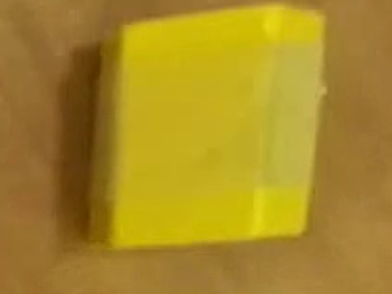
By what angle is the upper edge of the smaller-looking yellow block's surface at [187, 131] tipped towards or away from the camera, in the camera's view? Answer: 6° away
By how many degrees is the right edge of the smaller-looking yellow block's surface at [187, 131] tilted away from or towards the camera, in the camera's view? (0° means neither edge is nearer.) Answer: 7° towards
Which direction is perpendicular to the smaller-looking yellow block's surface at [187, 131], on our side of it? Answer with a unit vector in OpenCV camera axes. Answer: [-0.11, -0.09, -0.99]
